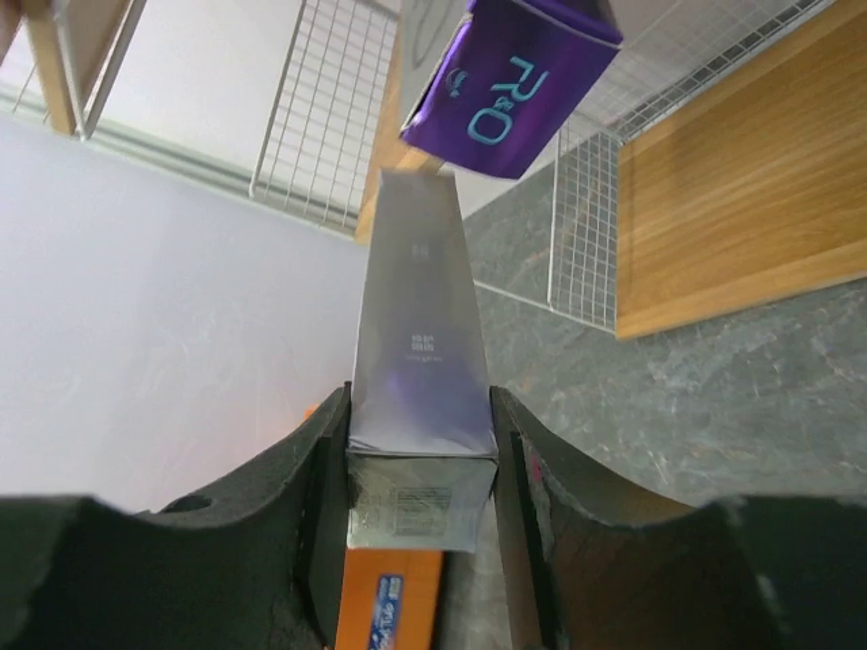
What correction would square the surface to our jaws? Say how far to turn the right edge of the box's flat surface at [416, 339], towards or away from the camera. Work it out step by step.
Normal (right, down, forward): [0.09, -0.74, -0.67]
Line between the fingertips: [1.00, -0.01, 0.01]
Result: turn it towards the camera by 5°
